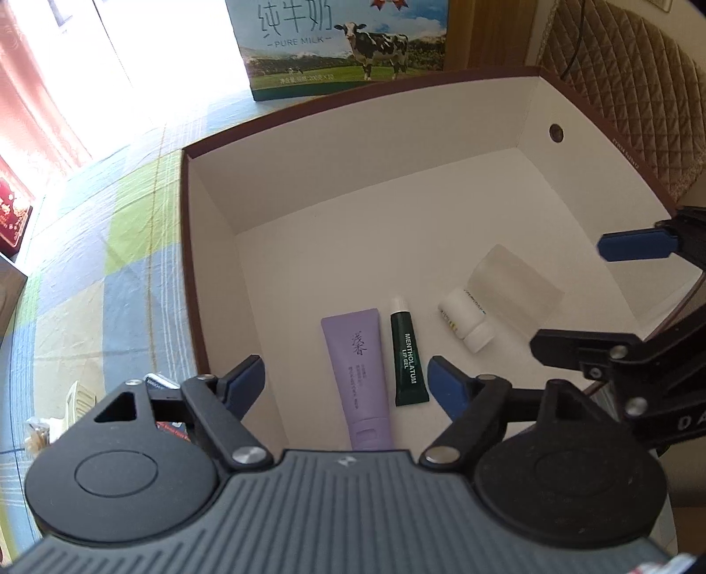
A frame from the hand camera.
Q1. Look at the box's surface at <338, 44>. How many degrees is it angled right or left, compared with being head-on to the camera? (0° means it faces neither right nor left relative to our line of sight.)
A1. 5 degrees left

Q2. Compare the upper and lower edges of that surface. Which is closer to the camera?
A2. upper

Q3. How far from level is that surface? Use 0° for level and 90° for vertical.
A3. 89 degrees

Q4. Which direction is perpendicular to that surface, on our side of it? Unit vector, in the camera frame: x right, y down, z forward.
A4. x=-0.06, y=0.90, z=-0.44

